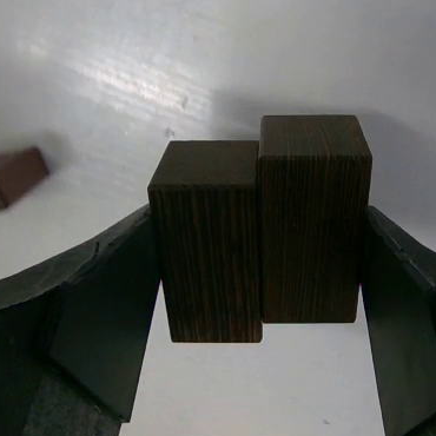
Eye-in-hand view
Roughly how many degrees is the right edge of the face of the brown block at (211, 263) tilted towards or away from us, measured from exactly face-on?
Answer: 7 degrees towards
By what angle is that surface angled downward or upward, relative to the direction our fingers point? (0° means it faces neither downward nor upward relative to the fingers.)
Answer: 22 degrees up
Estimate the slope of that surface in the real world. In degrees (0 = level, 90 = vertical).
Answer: 7 degrees
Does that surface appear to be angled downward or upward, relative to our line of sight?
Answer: Down
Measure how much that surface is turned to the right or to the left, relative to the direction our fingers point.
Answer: 2 degrees right
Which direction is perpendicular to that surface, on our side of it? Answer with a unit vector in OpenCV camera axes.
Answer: [-0.09, 0.58, -0.81]
